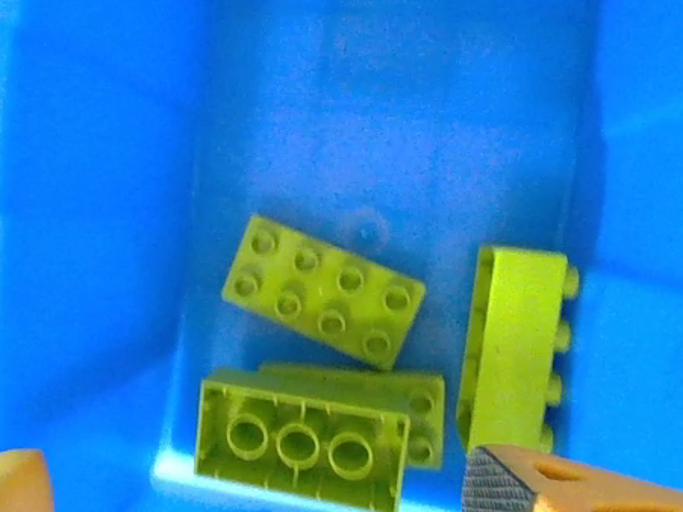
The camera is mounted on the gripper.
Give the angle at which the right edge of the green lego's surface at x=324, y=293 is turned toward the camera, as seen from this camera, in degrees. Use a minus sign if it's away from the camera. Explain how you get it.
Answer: Normal (right, down, forward): (-0.05, 0.04, -1.00)
Result: 5
